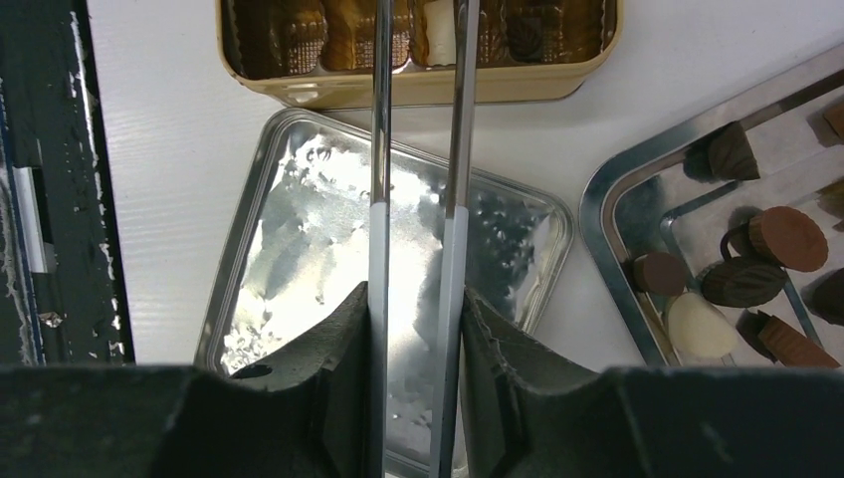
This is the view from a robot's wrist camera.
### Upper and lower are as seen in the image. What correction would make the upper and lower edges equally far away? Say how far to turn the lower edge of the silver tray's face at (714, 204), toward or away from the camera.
Turn it 1° toward the camera

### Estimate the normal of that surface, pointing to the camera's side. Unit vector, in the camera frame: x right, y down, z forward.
(-0.11, 0.08, -0.99)

